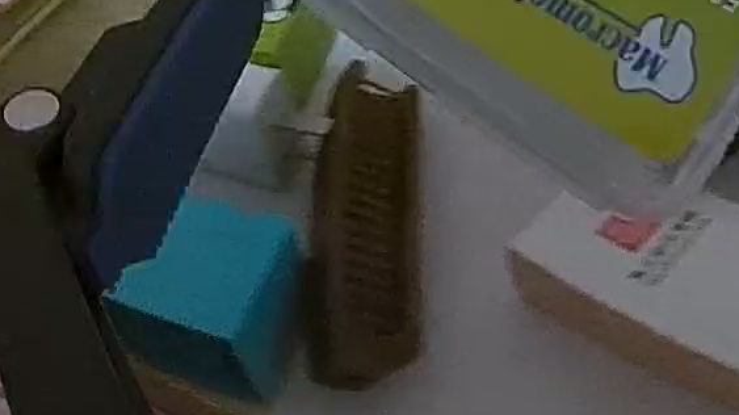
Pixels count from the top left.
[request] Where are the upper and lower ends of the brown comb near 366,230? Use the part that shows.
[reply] 380,66 and 355,391
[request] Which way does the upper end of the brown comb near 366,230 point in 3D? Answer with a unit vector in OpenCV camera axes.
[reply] (0.09, -0.85, 0.51)
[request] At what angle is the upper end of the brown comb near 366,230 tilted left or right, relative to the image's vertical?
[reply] right by 4 degrees
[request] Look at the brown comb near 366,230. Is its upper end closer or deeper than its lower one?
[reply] deeper
